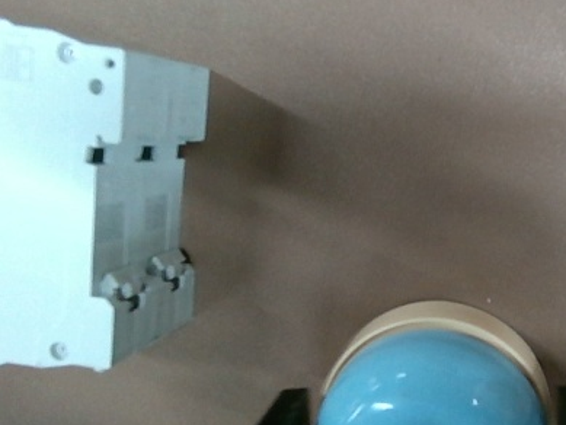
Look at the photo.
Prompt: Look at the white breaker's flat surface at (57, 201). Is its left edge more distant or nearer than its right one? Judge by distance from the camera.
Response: More distant.

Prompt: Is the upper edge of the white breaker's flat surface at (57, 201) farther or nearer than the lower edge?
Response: Nearer.

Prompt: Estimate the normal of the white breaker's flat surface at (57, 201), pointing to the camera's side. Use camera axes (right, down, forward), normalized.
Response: (-0.33, 0.14, -0.93)

